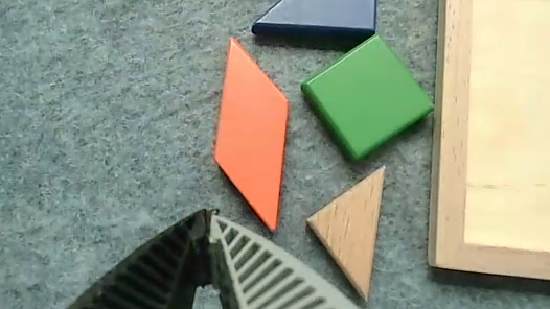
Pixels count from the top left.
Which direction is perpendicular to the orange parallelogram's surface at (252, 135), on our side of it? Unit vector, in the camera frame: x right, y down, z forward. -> (0.00, -0.15, -0.99)
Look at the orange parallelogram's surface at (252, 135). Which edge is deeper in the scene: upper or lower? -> The upper edge.
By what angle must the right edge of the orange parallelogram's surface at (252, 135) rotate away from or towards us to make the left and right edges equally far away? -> Turn it 3° away from us.
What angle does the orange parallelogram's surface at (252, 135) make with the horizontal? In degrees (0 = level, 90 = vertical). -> 1°.
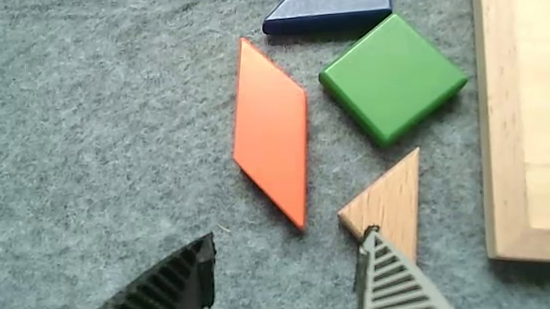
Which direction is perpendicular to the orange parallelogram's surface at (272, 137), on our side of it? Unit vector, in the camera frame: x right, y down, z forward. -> (-0.12, -0.27, -0.95)
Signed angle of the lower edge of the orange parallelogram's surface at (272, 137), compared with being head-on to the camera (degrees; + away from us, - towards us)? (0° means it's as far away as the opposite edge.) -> -18
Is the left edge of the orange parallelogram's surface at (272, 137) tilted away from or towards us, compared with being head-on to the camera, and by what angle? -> 8° away from us.
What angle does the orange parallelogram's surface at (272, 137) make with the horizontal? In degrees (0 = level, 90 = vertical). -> 1°.
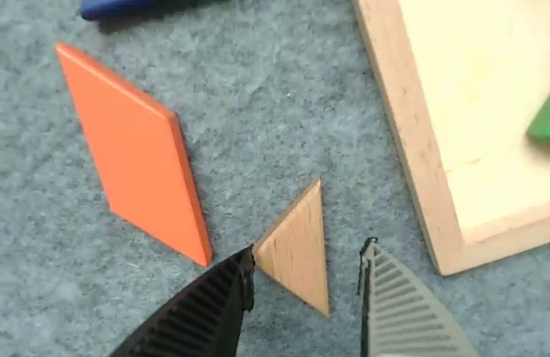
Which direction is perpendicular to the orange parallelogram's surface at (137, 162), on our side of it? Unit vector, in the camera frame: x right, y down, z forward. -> (-0.04, 0.30, -0.95)
